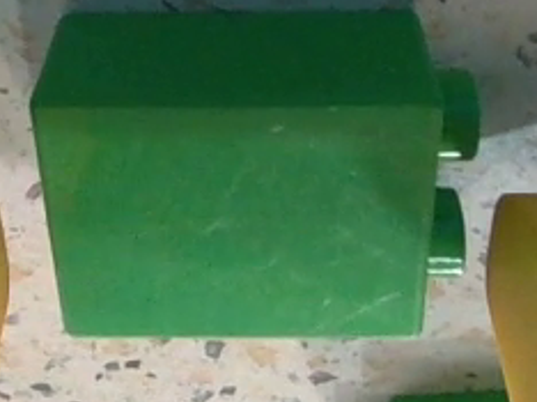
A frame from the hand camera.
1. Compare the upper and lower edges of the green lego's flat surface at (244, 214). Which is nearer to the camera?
upper
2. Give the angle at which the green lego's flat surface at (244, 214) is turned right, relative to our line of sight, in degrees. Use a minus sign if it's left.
-2
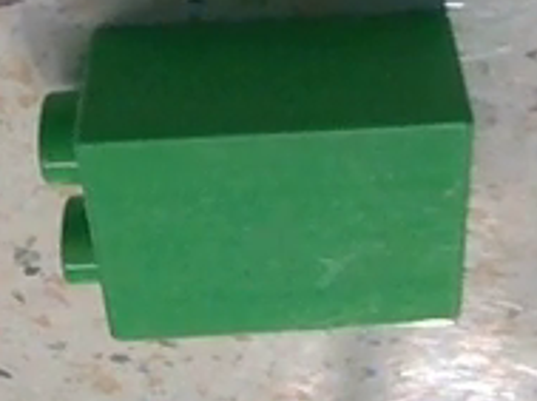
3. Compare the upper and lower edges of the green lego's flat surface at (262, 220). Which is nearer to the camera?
upper
